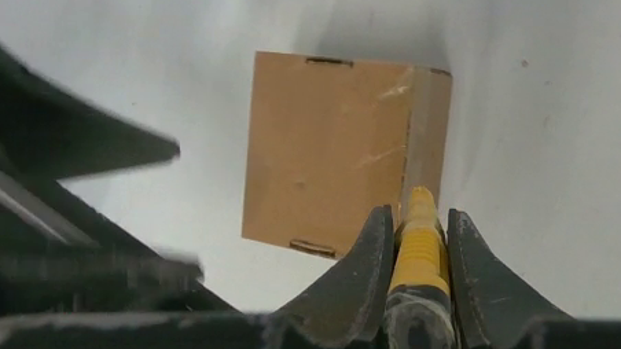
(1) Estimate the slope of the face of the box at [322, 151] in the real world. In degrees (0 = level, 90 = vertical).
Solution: 0 deg.
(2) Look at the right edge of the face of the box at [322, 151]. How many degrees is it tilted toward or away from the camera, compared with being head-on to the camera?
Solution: Toward by 32 deg.
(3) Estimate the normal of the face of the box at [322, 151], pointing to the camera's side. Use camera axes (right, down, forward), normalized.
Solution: (-0.55, 0.07, -0.83)
